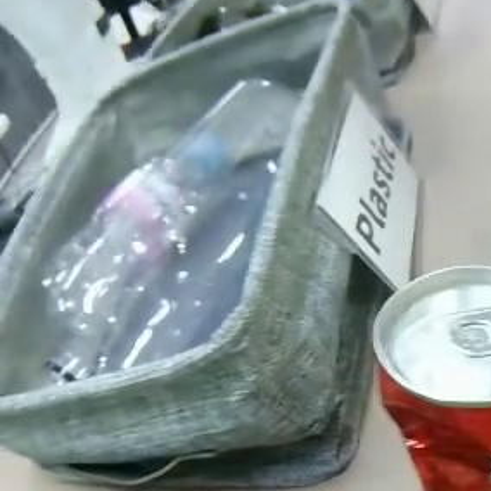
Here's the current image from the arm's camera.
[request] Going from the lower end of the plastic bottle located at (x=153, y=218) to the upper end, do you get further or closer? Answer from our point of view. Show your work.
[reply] Ends: upper (x=287, y=83); lower (x=37, y=368)
Axis, lower to upper (right, down, forward): [0.65, -0.73, 0.21]
Result: further
